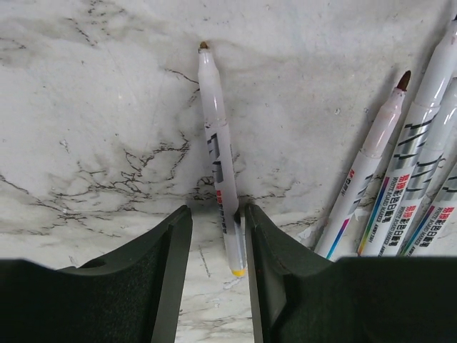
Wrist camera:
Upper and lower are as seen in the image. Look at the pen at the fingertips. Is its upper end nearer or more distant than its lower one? Nearer
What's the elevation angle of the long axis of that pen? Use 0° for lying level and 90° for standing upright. 4 deg
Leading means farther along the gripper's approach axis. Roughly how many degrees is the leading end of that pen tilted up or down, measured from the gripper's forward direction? Up by 72 deg
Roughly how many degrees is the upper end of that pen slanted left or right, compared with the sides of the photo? Left by 9 deg
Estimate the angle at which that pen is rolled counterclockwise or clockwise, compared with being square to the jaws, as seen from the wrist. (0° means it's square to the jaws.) Counterclockwise by 7 deg
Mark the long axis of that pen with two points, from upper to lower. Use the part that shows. (203,42) and (238,276)
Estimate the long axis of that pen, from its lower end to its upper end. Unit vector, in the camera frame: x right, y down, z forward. (-0.12, -0.85, -0.52)
